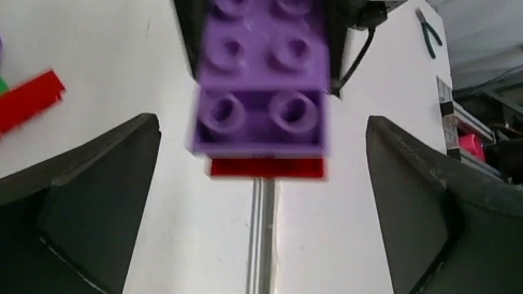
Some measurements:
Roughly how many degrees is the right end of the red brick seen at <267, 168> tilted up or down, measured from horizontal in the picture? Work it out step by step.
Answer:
Ends: right <324, 168>; left <209, 167>
Result: Down by 1 degree
